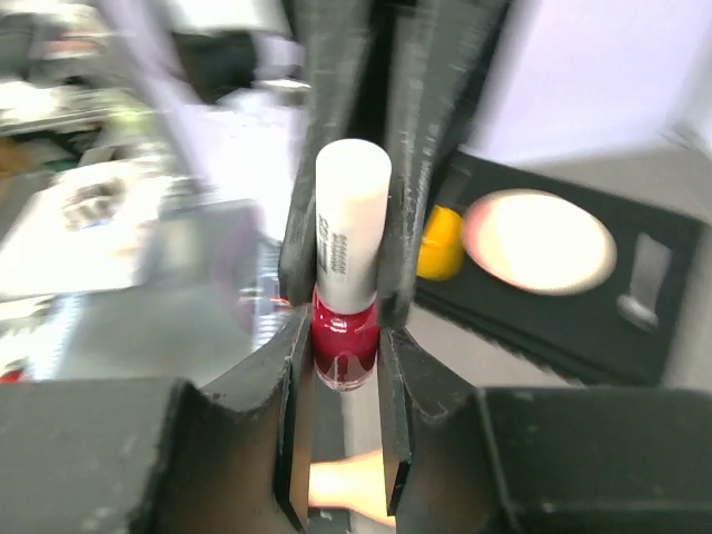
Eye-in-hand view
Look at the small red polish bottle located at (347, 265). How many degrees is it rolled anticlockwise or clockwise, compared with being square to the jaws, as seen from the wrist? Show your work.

Ends: upper (350, 139); lower (344, 391)
Axis, lower to upper (right, down, forward): [0.03, -0.71, -0.70]
Fingers: [0.01, -0.77, 0.64]
Result: 1 deg clockwise.

